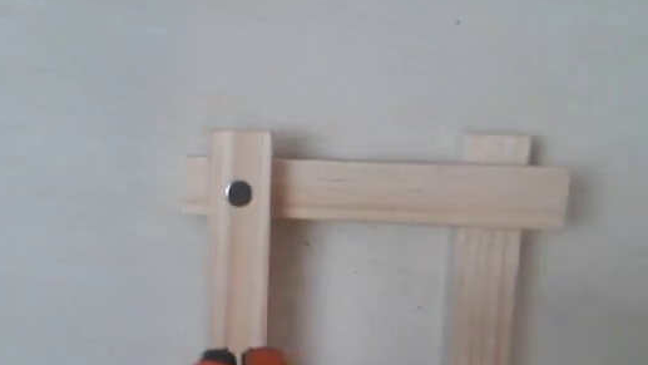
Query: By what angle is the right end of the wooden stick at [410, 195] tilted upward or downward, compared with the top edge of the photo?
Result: Down by 2 degrees.
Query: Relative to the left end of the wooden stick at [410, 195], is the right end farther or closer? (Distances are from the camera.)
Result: Farther.
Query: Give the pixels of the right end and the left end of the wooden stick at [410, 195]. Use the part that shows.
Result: [567, 201] and [272, 189]
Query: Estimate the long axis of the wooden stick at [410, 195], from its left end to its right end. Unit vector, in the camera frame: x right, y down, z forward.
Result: x=1.00, y=0.05, z=0.08
